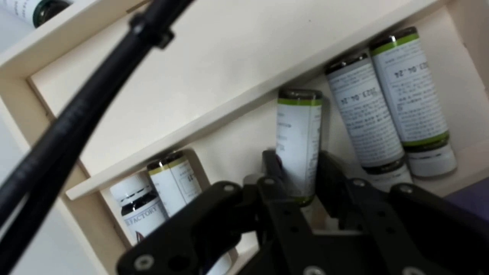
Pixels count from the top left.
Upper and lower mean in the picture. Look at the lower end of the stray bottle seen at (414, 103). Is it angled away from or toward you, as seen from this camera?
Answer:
away from me
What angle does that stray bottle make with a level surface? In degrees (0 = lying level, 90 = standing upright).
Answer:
4°
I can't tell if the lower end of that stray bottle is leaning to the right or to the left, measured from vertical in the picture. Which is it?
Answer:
to the right
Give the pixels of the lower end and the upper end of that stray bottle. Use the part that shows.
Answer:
(437, 175) and (391, 33)
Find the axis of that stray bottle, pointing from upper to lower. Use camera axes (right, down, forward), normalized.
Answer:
[0.39, 0.91, 0.15]
